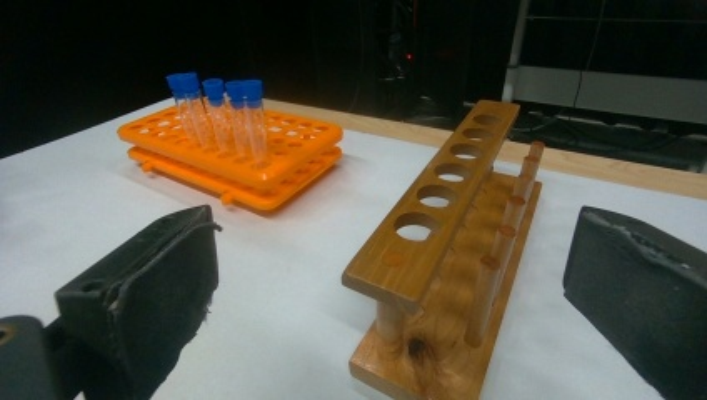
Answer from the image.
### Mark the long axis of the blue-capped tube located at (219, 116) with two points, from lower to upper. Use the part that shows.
(228, 151) and (211, 78)

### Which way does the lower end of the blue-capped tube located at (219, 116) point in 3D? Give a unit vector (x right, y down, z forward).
[-0.08, 0.65, 0.75]

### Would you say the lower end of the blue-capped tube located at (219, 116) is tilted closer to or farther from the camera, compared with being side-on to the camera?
farther

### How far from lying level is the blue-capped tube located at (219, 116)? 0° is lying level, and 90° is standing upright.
73°

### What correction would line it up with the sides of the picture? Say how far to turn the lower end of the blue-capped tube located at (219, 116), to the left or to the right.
turn it left by 13°

